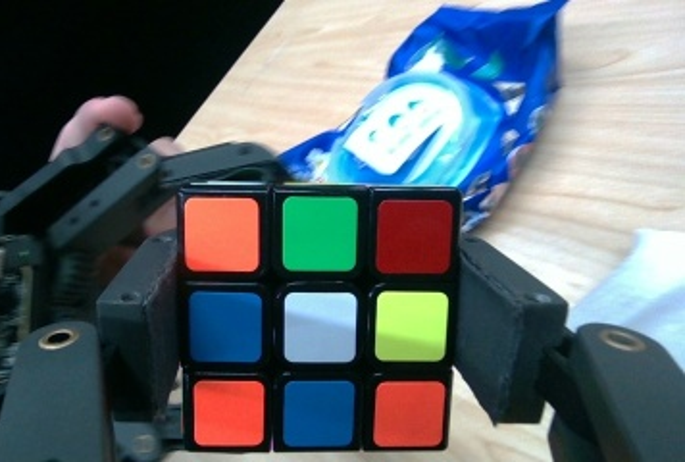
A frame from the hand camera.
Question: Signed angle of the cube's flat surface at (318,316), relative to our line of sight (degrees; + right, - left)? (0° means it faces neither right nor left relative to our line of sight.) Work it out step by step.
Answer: Normal (right, down, forward): (0.16, 0.07, -0.98)
Result: 6

